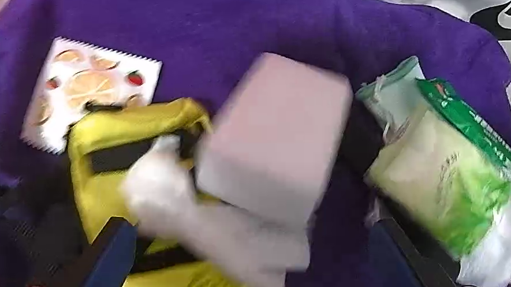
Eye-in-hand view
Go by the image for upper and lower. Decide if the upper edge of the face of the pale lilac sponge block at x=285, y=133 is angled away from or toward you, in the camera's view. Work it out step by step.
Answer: Normal (right, down, forward): [0.24, -0.51, -0.83]
Result: Away.
